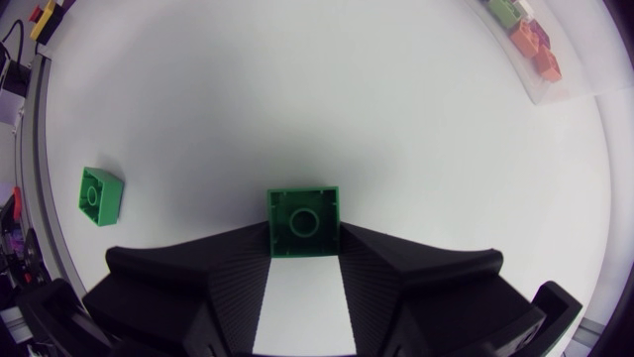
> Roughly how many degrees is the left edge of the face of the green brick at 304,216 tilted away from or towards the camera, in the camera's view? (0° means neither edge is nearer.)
0°
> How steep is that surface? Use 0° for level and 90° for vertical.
2°
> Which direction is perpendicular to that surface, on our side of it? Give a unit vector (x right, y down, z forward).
x=0.06, y=-0.06, z=-1.00
